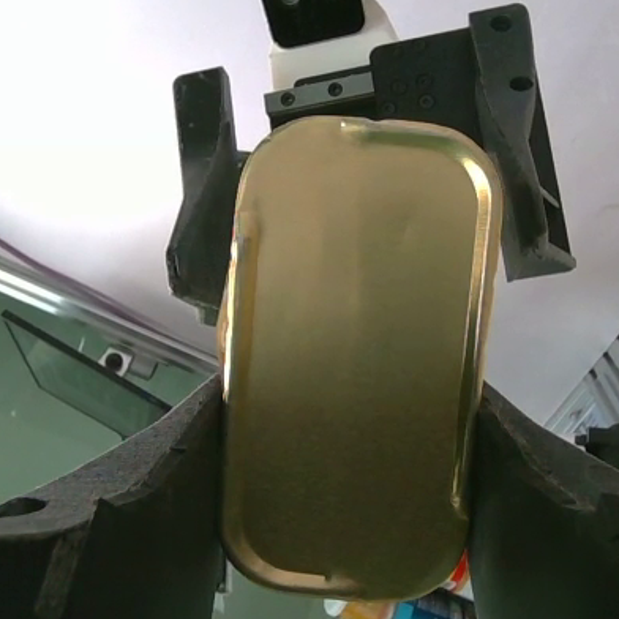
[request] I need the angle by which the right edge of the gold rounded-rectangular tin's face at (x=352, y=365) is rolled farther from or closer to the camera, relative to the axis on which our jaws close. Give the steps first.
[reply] Normal (right, down, forward): x=-0.11, y=0.04, z=-0.99
Line between the fingertips: x=1.00, y=0.00, z=-0.06
Result: Closer to the camera by 3 deg
